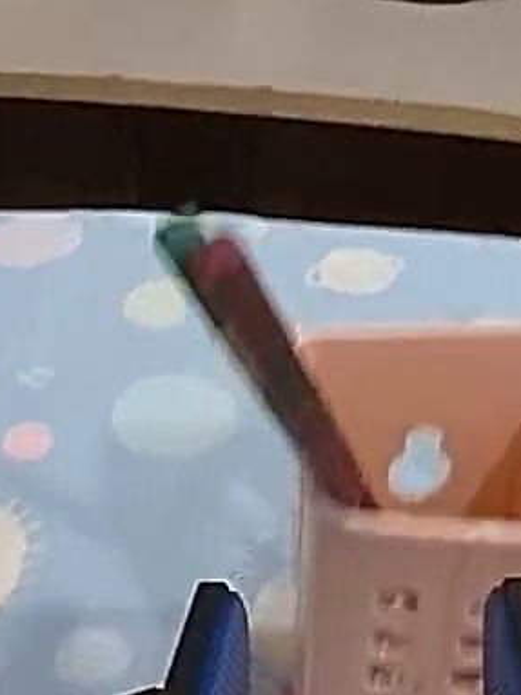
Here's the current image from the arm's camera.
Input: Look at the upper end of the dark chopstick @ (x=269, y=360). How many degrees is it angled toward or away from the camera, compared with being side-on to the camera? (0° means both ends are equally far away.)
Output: 52° toward the camera.
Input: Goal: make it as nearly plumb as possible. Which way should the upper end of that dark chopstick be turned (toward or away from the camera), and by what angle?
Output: Turn it 14° away from the camera.
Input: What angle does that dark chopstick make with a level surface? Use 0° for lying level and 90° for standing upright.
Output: 66°.
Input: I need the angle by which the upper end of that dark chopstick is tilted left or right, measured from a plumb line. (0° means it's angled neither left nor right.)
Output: 21° left.
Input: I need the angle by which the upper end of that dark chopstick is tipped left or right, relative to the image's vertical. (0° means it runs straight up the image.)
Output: 31° left.
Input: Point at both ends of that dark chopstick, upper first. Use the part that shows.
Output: (x=181, y=211) and (x=359, y=509)
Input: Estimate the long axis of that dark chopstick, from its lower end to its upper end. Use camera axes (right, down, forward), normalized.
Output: (-0.33, -0.56, -0.76)
